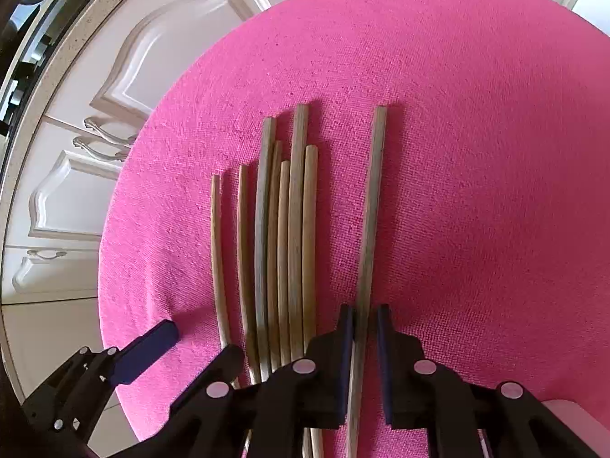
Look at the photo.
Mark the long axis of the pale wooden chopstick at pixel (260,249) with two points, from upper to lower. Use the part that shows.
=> (270,116) and (266,381)
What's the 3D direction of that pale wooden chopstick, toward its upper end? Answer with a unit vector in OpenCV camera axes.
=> [0.02, -1.00, 0.06]
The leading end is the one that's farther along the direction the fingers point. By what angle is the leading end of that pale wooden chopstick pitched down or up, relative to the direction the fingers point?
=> 74 deg up.
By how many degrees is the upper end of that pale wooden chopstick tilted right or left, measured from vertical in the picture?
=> 1 deg right.
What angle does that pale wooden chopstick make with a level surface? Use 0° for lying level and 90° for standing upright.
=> 1 deg.
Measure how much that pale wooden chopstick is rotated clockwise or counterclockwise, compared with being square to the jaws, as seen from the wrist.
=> 1 deg clockwise.
